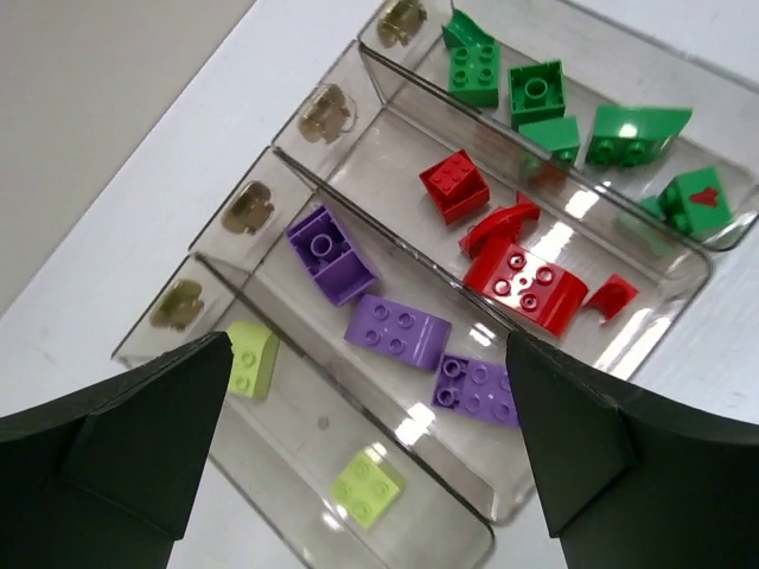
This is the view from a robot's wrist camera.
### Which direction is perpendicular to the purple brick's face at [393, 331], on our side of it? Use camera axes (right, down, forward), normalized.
[-0.30, -0.19, -0.93]

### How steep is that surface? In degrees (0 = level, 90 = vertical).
2 degrees

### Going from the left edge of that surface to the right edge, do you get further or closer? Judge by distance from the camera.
Closer

